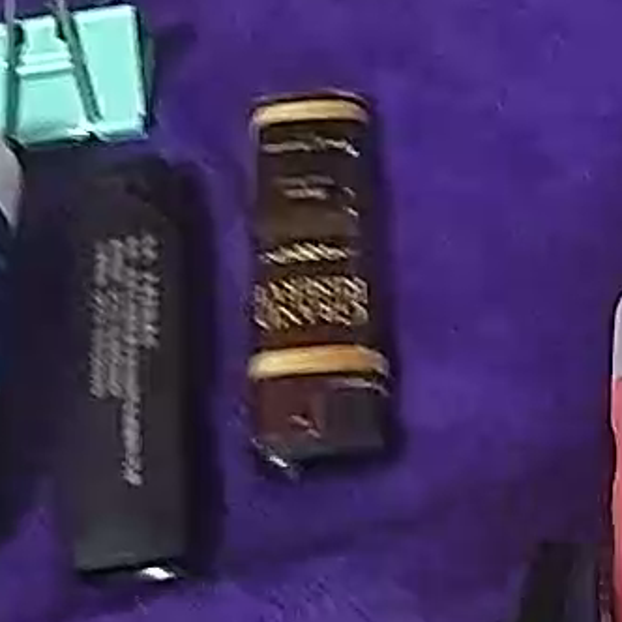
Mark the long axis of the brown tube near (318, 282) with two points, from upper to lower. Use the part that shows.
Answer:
(314, 94) and (329, 470)
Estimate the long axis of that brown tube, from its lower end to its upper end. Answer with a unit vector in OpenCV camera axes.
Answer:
x=-0.03, y=-0.84, z=0.55
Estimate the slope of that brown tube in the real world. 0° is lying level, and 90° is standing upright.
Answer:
1 degree
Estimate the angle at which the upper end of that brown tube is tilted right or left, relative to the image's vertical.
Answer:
2 degrees left
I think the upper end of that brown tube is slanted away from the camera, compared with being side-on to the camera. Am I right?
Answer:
yes
